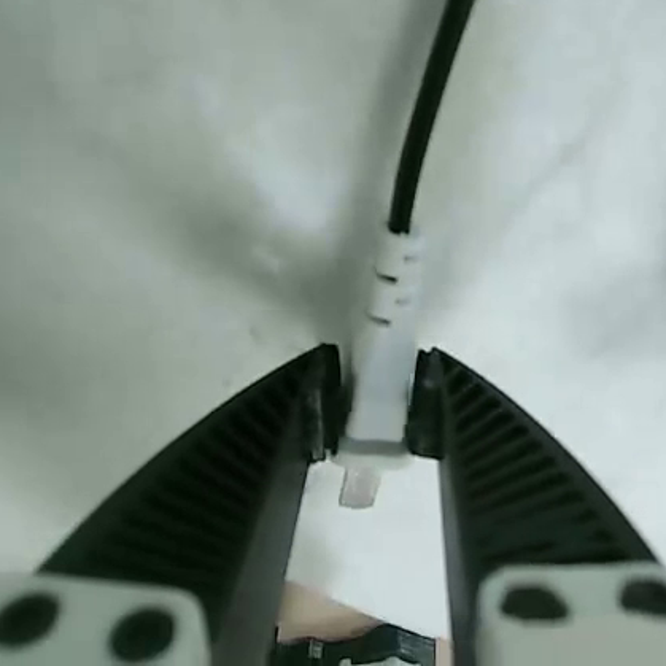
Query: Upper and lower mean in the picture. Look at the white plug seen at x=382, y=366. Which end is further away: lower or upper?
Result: Lower.
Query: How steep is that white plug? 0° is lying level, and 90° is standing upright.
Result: 17°.
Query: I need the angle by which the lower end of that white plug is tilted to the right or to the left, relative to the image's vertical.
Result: 7° left.
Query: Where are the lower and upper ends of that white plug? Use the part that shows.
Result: x=364, y=509 and x=400, y=230
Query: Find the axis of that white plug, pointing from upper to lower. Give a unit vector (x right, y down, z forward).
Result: x=-0.09, y=0.89, z=0.44
